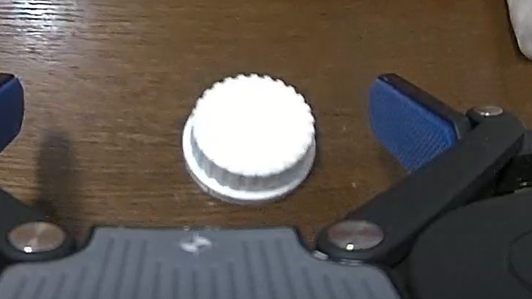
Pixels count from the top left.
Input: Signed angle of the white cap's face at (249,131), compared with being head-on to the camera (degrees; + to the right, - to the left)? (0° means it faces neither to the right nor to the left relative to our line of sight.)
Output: 8
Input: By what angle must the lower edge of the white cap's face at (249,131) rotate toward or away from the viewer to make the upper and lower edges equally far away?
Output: Turn it away from the viewer by 32 deg.
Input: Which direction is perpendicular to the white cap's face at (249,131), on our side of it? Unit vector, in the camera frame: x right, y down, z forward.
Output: x=0.14, y=-0.50, z=-0.85
